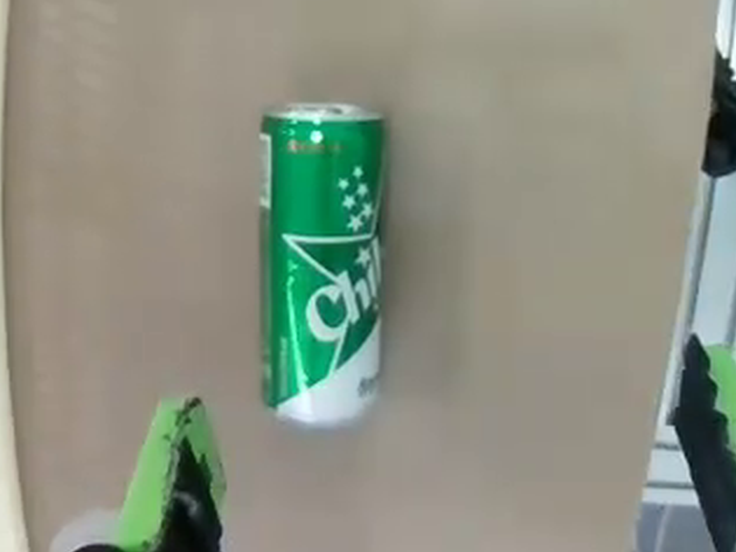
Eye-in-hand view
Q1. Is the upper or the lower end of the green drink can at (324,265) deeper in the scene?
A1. The lower end.

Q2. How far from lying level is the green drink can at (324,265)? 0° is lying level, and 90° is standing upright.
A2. 0°.

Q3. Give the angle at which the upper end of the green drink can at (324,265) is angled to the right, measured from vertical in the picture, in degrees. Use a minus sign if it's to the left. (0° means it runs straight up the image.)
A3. -1

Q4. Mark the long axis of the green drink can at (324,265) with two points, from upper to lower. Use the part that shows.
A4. (322,103) and (327,426)

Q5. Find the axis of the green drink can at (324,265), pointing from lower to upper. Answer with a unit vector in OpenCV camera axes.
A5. x=0.00, y=-0.96, z=-0.27

